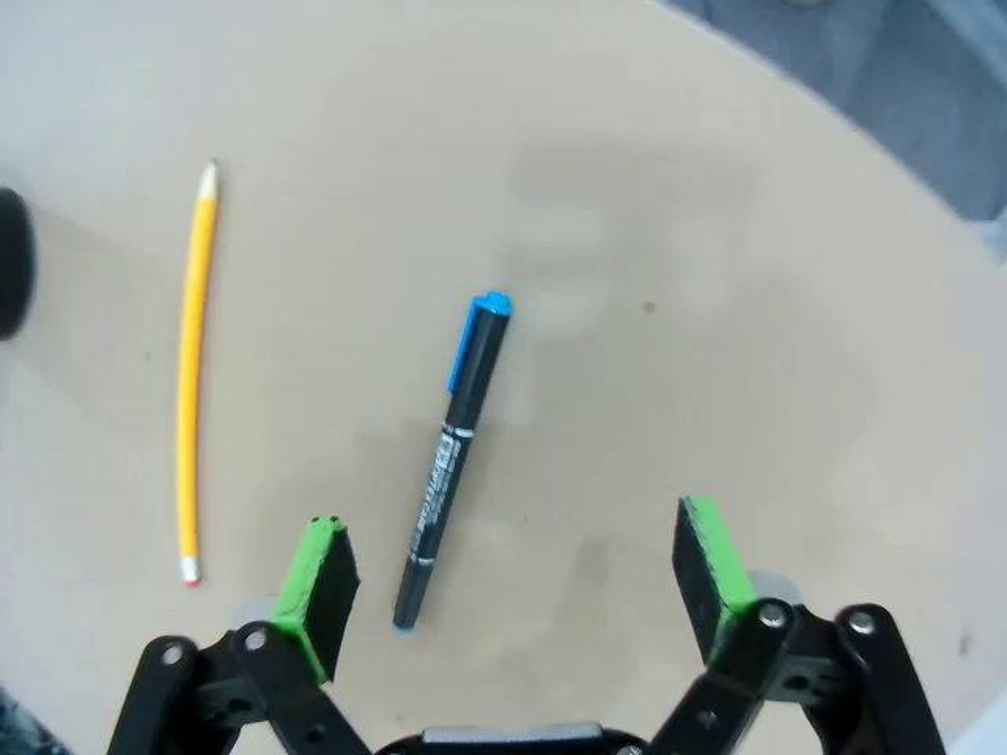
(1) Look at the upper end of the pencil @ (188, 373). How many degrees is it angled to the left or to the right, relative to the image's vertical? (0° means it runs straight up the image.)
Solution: To the right by 3 degrees.
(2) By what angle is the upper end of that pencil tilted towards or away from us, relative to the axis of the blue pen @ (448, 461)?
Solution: Away from us by 2 degrees.
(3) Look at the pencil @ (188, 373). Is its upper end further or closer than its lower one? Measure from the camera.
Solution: Closer.
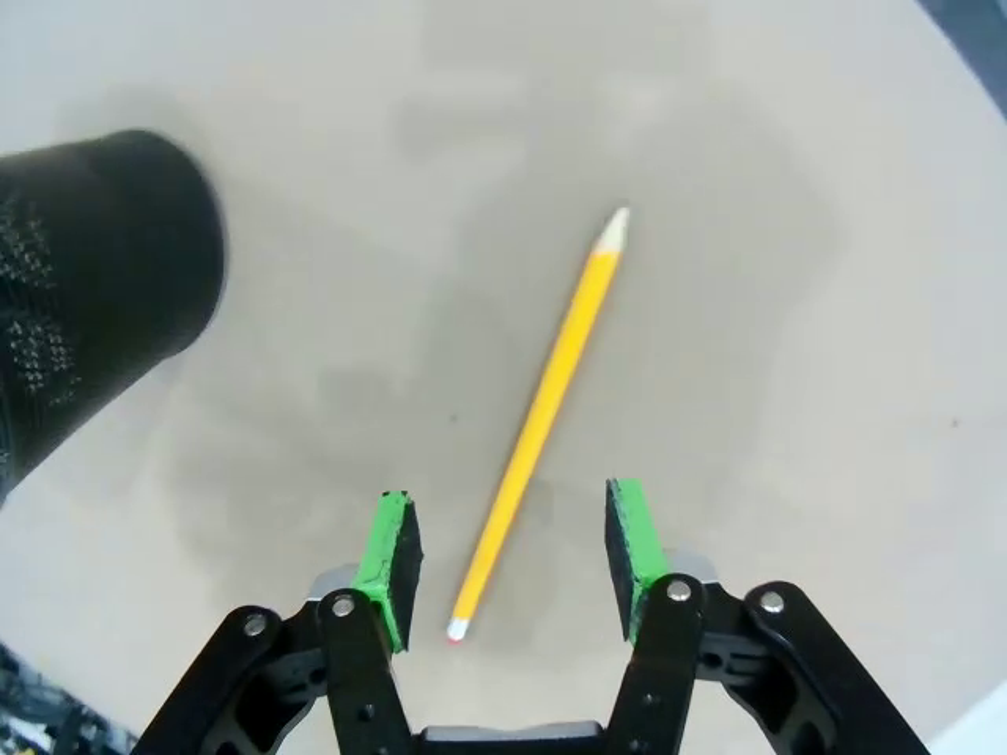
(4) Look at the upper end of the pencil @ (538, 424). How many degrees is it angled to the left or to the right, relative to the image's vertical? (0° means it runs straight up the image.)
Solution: To the right by 22 degrees.
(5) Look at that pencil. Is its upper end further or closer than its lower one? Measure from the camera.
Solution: Closer.
